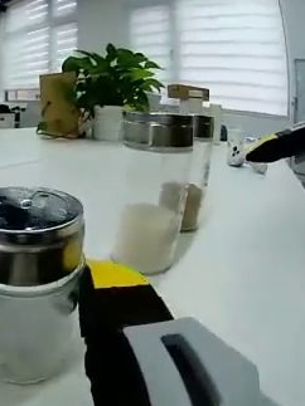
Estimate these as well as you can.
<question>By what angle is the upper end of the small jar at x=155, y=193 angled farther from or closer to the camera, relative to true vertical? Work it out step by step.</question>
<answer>Ends: upper x=159, y=113; lower x=142, y=272
Axis, lower to upper (right, down, forward): (0.10, -0.94, -0.33)
Up: (0.14, -0.93, -0.33)
Result: 0 deg</answer>
